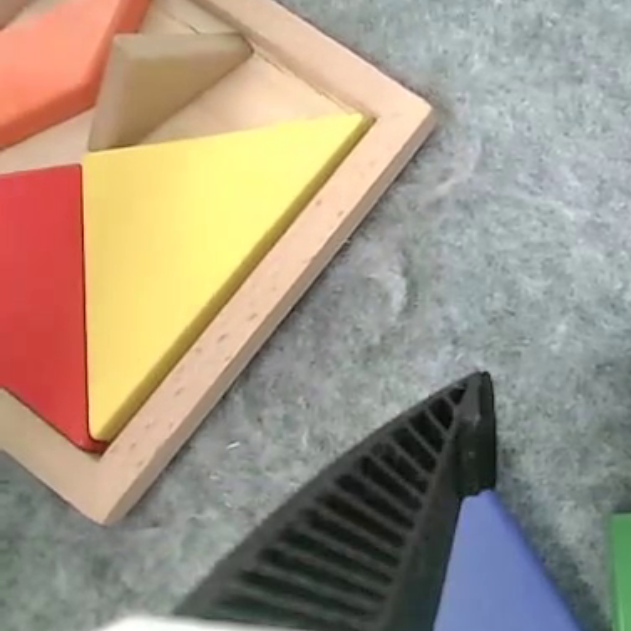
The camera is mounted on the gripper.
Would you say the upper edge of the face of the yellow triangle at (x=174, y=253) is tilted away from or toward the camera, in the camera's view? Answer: away from the camera
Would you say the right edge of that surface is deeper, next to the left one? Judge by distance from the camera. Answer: no
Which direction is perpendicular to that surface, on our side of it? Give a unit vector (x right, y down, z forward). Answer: [-0.23, -0.16, -0.96]
